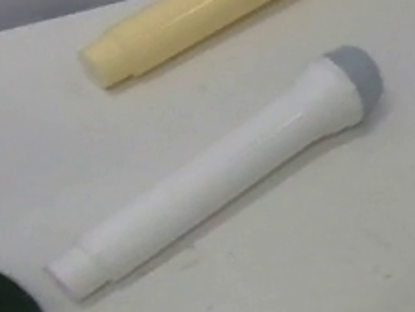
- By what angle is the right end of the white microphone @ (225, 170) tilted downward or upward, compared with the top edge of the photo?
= Up by 36°
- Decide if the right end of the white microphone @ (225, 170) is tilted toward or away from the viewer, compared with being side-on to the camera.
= Away
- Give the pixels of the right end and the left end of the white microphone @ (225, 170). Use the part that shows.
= (374, 62) and (64, 290)
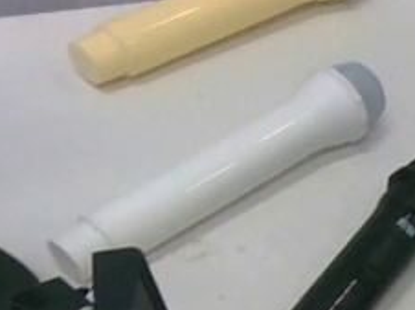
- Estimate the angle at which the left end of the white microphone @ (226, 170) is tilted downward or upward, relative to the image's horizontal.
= Down by 30°
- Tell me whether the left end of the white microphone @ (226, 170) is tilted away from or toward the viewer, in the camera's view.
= Toward
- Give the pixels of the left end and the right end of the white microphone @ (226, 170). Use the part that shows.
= (56, 266) and (380, 83)
